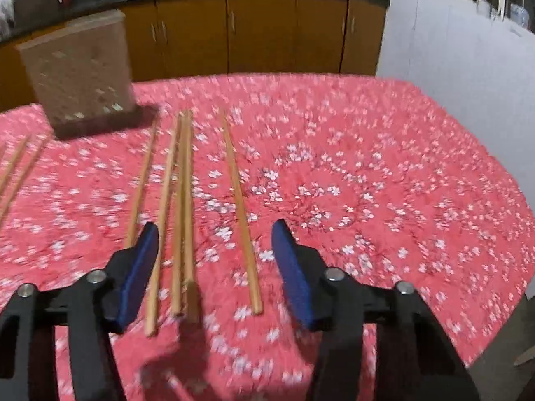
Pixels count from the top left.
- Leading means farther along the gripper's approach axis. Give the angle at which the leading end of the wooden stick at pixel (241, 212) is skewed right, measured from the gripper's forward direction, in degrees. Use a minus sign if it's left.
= -5
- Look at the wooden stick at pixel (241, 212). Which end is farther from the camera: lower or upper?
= the upper end
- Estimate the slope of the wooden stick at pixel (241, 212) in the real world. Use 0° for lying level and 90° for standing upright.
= 1 deg
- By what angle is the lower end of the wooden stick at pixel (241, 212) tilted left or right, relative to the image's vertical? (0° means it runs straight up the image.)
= 10 deg right
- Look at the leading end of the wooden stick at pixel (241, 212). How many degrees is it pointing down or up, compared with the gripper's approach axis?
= 26 deg up
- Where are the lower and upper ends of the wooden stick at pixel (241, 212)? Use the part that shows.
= (258, 313) and (222, 109)
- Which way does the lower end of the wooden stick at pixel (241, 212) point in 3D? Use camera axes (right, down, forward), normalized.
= [0.21, 0.75, -0.62]
